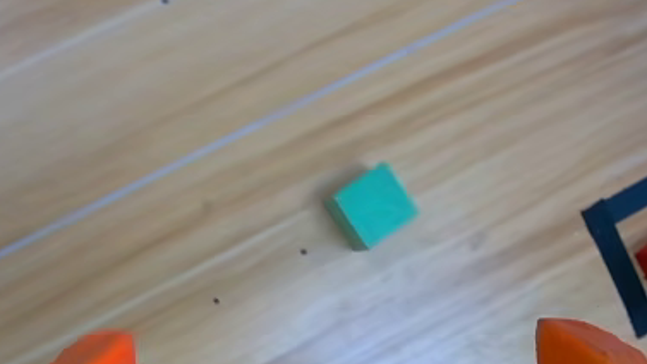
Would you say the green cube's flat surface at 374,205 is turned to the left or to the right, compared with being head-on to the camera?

Right

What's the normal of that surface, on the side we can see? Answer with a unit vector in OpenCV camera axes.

x=0.15, y=-0.13, z=-0.98

